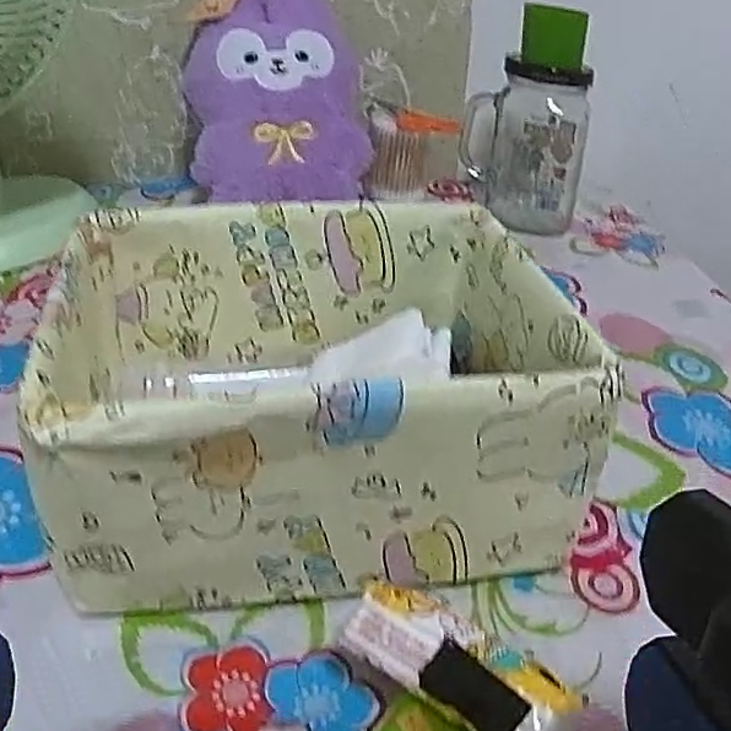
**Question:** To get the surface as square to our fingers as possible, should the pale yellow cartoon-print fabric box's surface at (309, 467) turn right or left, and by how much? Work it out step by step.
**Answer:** Normal (right, down, forward): x=0.23, y=0.54, z=-0.81
Fingers: x=-0.08, y=-0.20, z=0.98
Result: turn it left by 11°

